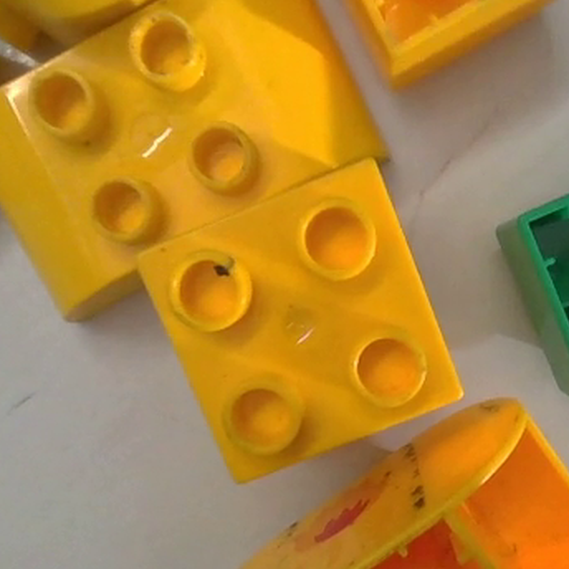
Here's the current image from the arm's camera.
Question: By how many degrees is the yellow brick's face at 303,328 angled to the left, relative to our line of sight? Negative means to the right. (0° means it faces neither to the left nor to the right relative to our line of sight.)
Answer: 8

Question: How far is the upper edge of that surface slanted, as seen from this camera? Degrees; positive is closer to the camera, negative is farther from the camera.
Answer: 5

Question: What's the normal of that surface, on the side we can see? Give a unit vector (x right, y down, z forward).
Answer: [-0.17, 0.02, -0.99]

